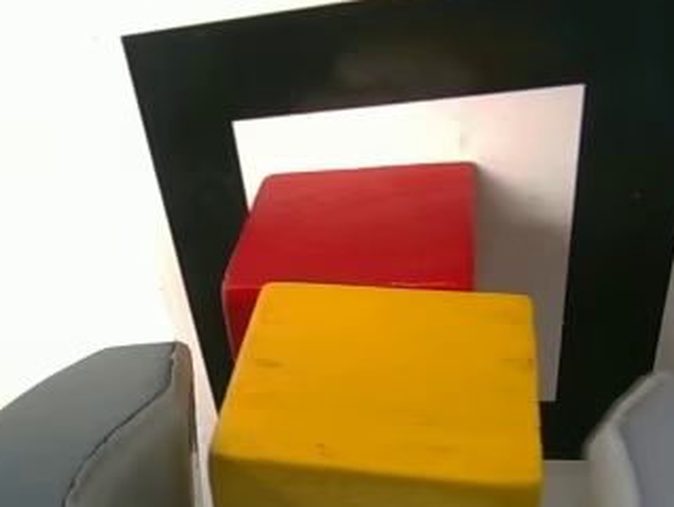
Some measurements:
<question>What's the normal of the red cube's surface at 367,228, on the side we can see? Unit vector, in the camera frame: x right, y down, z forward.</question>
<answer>(-0.09, -0.83, -0.54)</answer>
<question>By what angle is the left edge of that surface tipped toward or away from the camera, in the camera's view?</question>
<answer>8 degrees away from the camera</answer>
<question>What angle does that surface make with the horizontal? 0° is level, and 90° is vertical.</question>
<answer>88 degrees</answer>
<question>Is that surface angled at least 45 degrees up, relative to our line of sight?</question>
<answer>yep</answer>
